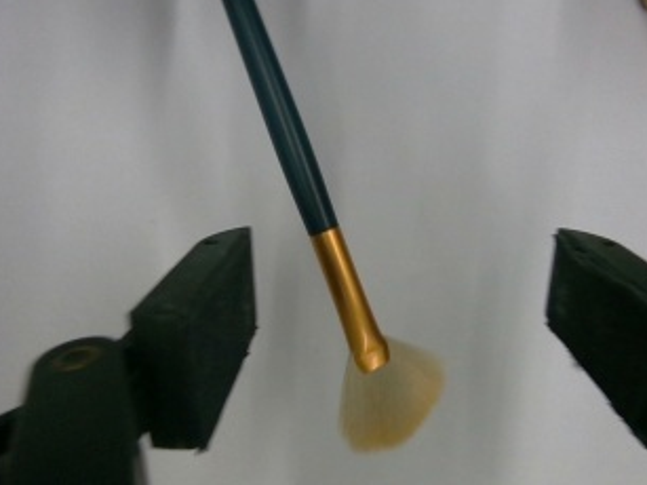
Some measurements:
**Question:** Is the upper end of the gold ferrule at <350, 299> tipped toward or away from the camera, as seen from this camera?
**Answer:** toward

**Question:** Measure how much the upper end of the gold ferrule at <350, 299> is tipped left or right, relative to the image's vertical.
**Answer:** 21° left

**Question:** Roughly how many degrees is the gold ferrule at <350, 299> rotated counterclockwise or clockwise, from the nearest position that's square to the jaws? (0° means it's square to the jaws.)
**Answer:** 21° counterclockwise

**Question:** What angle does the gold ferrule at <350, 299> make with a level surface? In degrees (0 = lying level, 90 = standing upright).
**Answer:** 2°

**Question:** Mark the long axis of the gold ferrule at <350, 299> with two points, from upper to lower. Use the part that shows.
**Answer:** <323, 230> and <377, 370>

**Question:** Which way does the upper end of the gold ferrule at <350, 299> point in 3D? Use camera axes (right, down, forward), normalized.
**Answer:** [-0.35, -0.93, -0.13]

